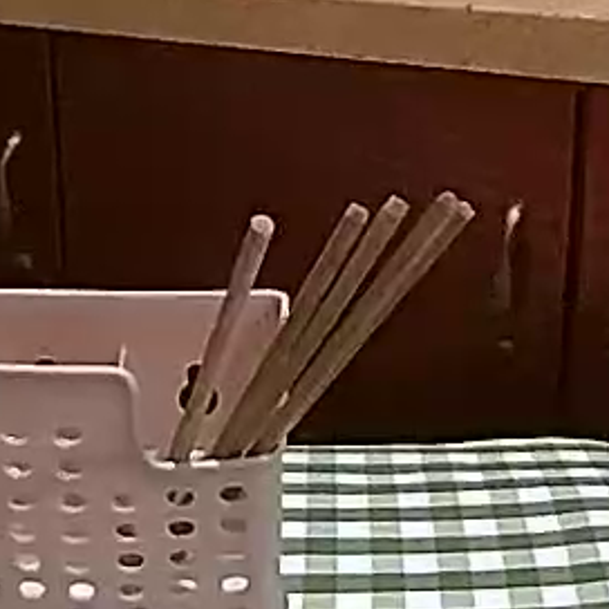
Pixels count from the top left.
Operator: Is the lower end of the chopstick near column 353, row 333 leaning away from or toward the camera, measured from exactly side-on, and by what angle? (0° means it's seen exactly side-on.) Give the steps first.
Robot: Ends: lower column 243, row 466; upper column 460, row 197
Axis, upper to lower (right, down, forward): [-0.45, 0.61, 0.65]
Result: Away by 41°.
